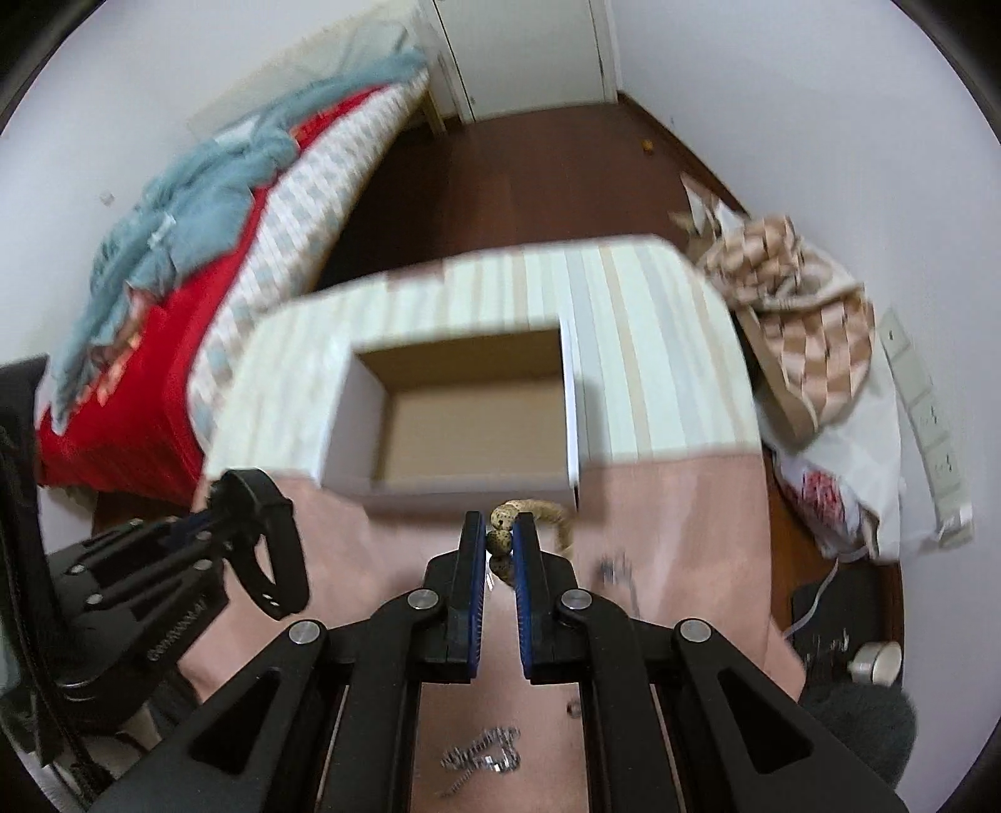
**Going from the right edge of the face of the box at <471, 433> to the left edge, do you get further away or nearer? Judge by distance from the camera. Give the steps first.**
Normal (right, down, forward): x=-0.21, y=-0.47, z=-0.86
Result: Further away

